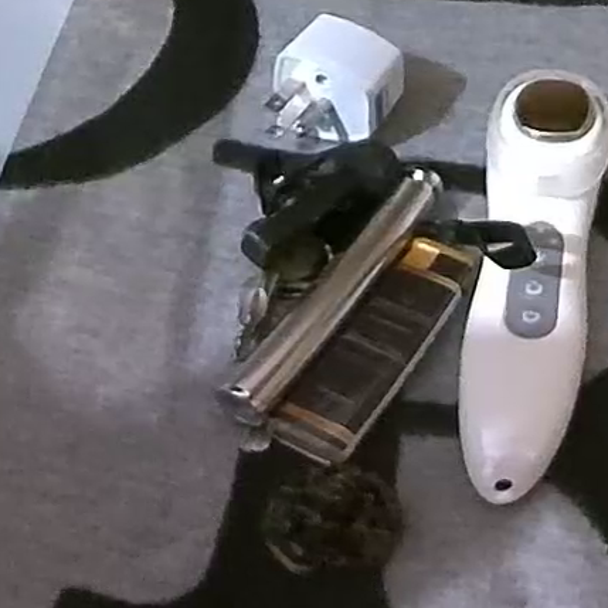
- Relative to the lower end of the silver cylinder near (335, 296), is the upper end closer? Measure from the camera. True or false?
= False.
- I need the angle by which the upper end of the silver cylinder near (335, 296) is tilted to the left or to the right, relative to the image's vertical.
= 40 degrees right.
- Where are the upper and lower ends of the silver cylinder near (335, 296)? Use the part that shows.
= (432, 172) and (232, 412)
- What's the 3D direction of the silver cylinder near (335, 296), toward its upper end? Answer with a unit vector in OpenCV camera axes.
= (0.55, -0.69, 0.48)
